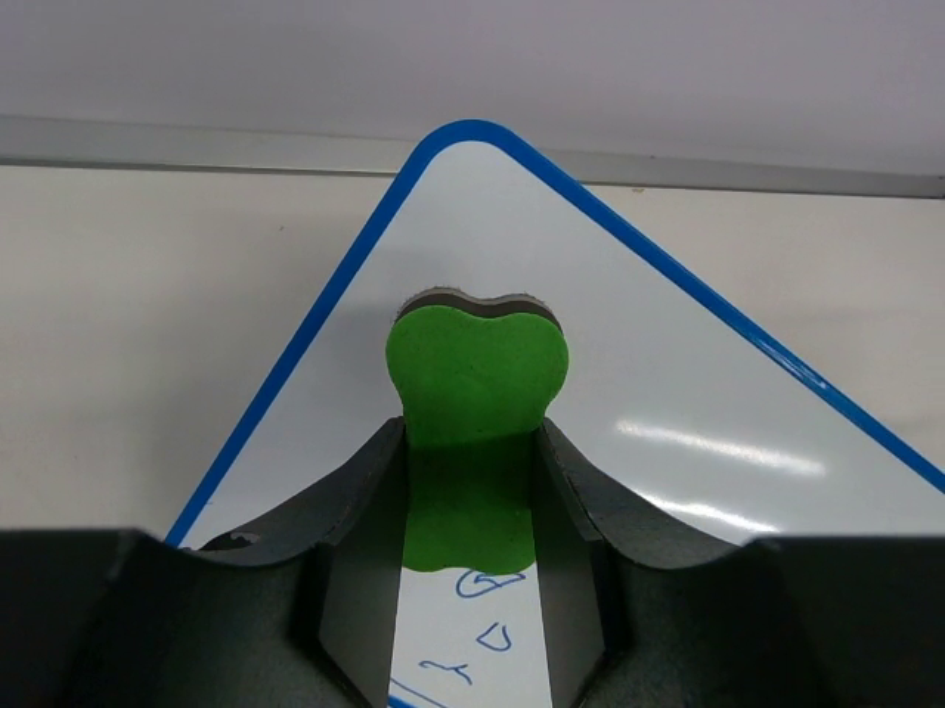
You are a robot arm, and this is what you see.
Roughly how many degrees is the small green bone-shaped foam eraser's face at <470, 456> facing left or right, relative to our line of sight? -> 1 degree right
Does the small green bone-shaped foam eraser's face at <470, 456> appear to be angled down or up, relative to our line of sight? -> Down
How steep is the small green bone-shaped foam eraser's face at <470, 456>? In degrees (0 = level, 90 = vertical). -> 40 degrees
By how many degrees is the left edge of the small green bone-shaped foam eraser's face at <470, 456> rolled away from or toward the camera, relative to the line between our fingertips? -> 2 degrees toward the camera
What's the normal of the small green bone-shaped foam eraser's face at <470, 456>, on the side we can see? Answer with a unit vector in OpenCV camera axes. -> x=0.02, y=0.35, z=-0.94
